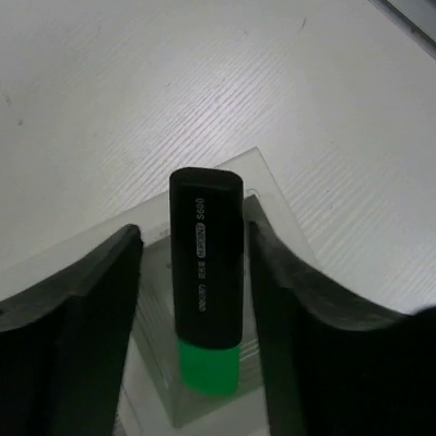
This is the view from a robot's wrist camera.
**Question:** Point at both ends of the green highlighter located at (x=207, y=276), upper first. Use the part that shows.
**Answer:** (x=200, y=167) and (x=214, y=395)

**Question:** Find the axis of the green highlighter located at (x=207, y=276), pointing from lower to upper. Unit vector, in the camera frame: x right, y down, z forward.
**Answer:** (-0.05, -0.94, -0.34)

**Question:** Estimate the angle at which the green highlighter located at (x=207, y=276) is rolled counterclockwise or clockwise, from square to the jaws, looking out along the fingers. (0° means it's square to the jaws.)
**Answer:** Counterclockwise by 3°.

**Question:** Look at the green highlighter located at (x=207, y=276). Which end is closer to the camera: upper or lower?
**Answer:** Upper.

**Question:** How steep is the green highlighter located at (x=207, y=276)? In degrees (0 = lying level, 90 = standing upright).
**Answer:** 23°.

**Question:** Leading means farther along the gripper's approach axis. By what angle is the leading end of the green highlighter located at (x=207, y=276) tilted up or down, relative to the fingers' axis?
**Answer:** Up by 54°.

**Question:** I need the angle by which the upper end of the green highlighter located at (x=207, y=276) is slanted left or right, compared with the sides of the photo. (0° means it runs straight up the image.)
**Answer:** Left by 3°.

